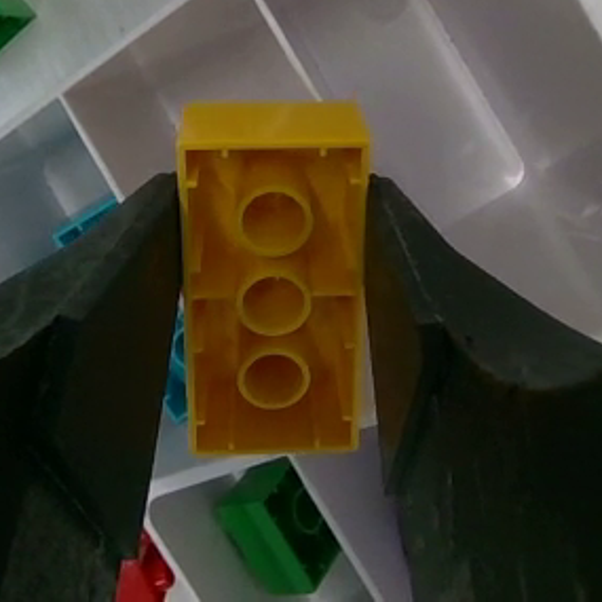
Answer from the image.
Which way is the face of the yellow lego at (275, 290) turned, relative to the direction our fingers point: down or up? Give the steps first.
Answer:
Normal (right, down, forward): x=0.05, y=0.51, z=-0.86
Fingers: x=0.01, y=-0.90, z=0.44
Result: Up.
